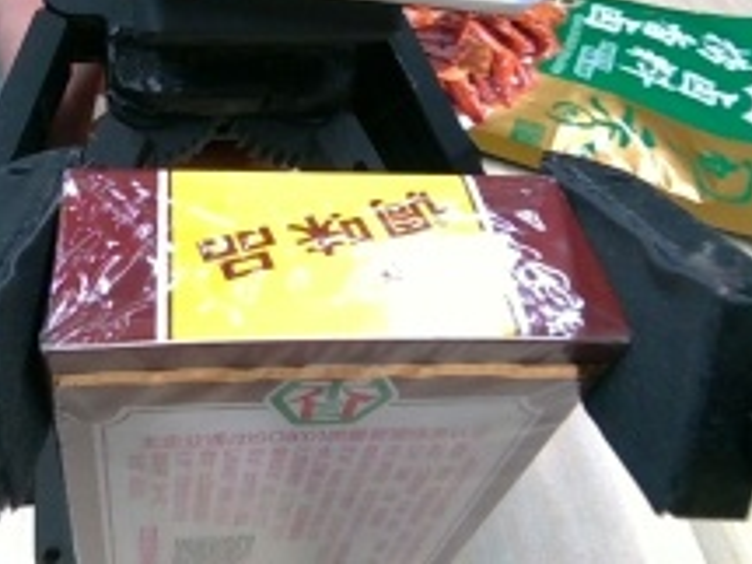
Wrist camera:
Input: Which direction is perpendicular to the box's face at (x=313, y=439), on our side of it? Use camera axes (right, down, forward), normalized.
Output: x=0.21, y=0.78, z=-0.59
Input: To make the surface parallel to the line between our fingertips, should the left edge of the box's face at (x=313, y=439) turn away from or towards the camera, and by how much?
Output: turn it 5 degrees away from the camera
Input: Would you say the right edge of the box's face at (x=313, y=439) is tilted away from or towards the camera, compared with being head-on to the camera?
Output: away from the camera
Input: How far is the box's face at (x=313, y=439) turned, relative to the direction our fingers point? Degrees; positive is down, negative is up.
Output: 23
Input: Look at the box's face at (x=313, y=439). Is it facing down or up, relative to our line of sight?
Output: down
